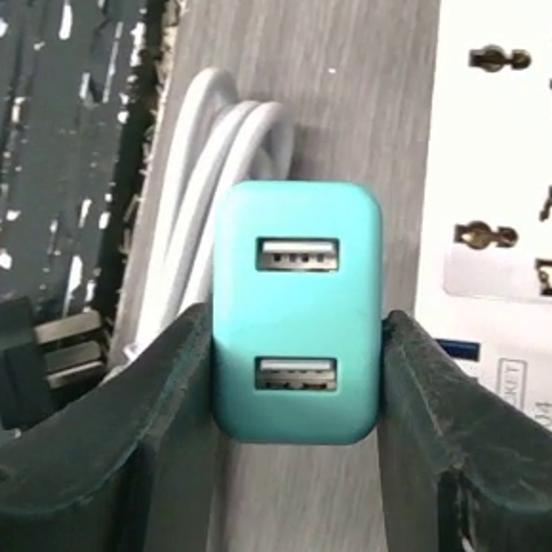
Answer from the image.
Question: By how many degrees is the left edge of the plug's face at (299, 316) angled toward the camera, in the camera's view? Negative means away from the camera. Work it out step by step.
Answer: Normal (right, down, forward): x=-0.05, y=0.05, z=-1.00
Result: -1

